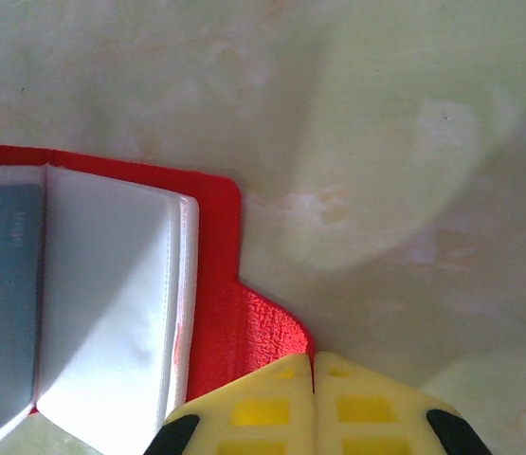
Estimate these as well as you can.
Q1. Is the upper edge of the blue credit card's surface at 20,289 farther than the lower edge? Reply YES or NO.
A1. NO

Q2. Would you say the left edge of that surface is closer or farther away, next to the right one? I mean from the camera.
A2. Closer.

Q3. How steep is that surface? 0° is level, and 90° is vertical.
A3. 81 degrees.

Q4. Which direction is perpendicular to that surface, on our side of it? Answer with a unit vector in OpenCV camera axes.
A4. [0.92, 0.15, -0.36]

